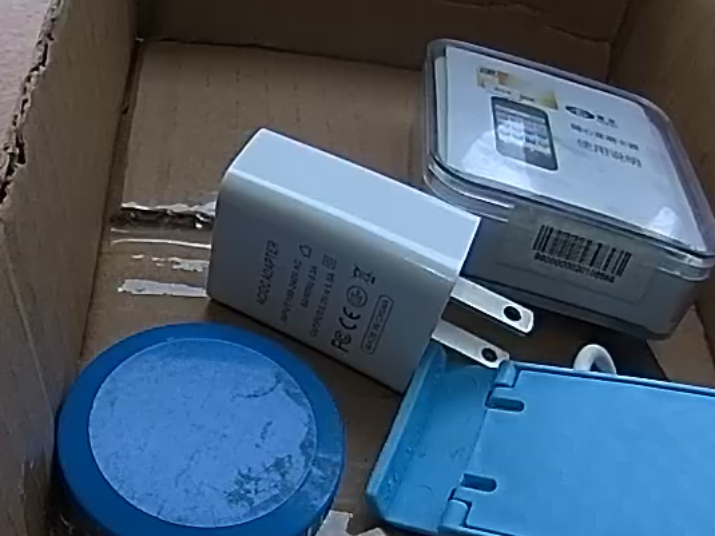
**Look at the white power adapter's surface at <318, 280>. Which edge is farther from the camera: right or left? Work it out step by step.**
Normal (right, down, forward): [-0.33, 0.54, -0.78]
Result: Left

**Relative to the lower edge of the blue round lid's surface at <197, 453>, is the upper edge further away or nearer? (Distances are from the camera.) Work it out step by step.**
Normal (right, down, forward): [0.24, -0.70, -0.68]
Result: Further away

